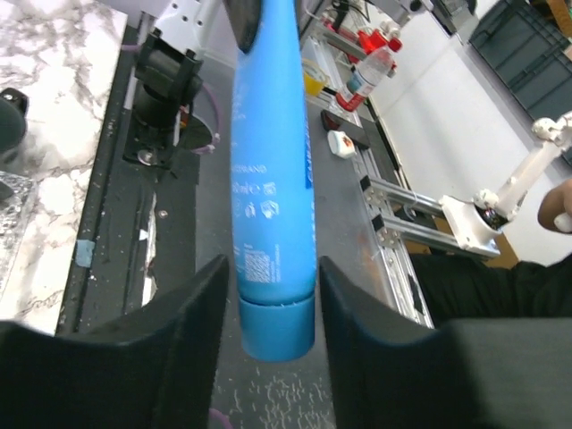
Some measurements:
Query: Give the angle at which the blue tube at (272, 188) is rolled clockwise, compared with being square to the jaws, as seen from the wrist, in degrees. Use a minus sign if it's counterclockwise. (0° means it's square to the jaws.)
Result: -2
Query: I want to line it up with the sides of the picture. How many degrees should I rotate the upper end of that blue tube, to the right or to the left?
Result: Turn it 2 deg right
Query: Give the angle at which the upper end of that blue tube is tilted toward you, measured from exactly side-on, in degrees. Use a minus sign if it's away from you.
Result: 2
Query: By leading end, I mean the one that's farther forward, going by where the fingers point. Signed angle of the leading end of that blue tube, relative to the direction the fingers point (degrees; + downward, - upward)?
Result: -47
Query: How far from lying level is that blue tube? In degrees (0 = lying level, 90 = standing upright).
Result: 37 deg
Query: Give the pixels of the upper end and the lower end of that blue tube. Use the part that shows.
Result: (267, 0) and (278, 361)
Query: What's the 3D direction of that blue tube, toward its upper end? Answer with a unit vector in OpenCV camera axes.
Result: x=-0.03, y=-0.99, z=-0.11
